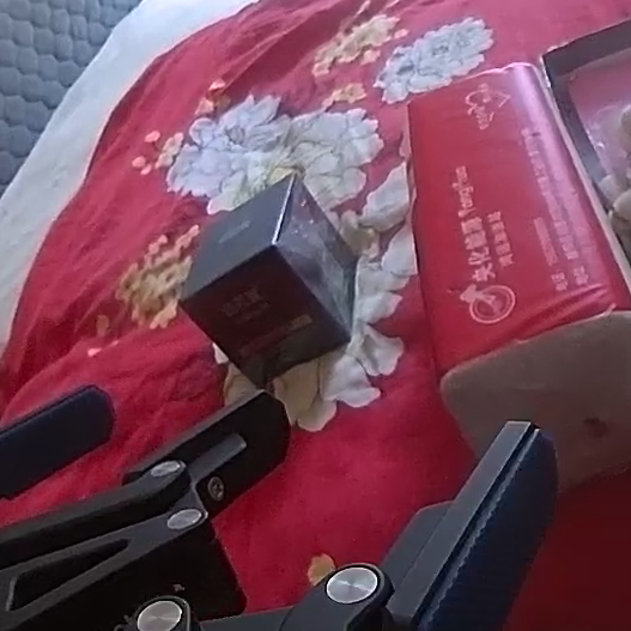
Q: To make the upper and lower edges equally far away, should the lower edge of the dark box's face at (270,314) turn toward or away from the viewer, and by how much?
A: Turn it toward the viewer by 39°.
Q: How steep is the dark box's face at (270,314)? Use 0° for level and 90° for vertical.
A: 82°.
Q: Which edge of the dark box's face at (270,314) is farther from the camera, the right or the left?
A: Left.
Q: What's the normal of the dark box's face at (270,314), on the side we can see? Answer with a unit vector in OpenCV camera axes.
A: (-0.10, 0.63, -0.77)
